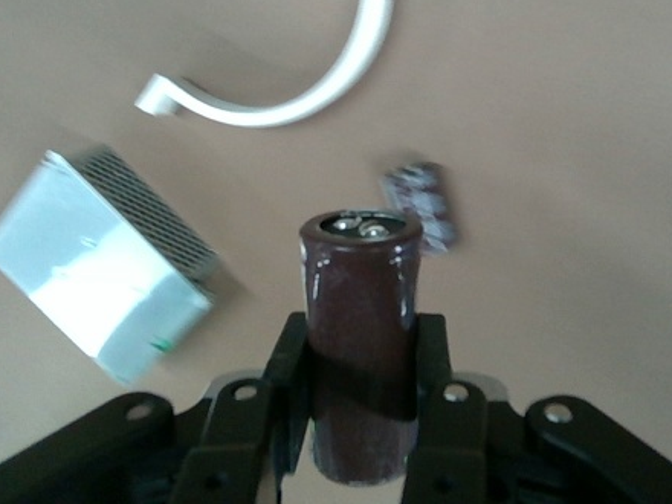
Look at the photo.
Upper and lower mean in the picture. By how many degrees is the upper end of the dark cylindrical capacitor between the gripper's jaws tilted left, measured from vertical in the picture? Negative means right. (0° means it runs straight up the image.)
3
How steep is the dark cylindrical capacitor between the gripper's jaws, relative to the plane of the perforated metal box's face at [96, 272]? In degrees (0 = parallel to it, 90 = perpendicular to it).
4 degrees
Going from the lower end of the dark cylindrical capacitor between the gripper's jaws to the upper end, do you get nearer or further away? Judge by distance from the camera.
nearer
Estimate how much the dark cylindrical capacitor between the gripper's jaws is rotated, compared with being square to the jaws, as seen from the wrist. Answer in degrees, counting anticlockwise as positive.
1
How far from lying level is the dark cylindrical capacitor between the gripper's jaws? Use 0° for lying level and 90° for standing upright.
5 degrees
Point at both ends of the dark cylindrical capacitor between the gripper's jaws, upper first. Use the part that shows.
[354, 210] and [370, 484]
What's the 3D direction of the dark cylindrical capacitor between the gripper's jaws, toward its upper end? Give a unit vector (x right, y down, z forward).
[-0.07, -0.94, -0.32]
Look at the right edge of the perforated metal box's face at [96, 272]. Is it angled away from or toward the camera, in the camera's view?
toward
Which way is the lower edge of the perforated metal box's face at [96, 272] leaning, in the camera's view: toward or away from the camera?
away
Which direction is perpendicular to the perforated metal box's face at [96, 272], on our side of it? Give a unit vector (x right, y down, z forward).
[-0.30, 0.39, -0.87]
